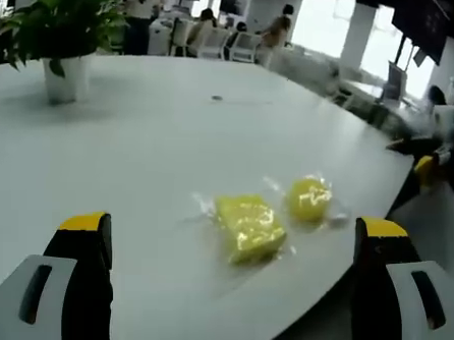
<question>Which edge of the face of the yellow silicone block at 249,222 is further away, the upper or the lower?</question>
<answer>The upper edge.</answer>
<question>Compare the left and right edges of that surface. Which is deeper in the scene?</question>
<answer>The right edge.</answer>
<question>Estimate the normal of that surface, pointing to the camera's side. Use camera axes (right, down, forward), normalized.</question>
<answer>[0.24, -0.74, -0.63]</answer>
